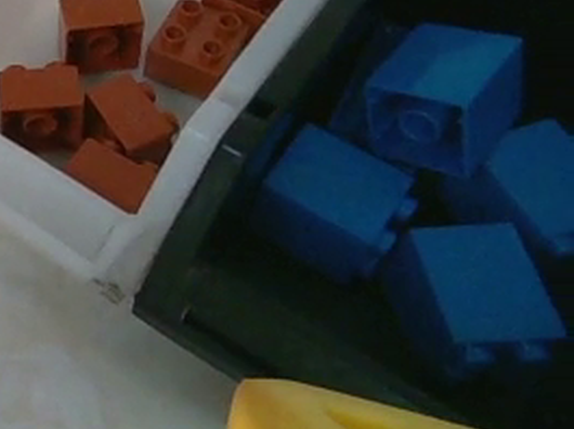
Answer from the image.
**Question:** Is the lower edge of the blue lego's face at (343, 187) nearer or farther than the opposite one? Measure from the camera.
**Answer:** nearer

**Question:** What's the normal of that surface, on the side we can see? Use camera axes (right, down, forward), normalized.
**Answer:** [0.23, -0.43, -0.87]

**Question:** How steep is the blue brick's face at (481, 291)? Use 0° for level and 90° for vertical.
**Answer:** 3°

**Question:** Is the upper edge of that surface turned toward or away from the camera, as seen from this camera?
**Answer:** away

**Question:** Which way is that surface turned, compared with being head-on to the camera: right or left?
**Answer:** right

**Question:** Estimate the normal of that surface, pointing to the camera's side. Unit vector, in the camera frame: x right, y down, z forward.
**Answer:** [0.19, -0.47, -0.86]

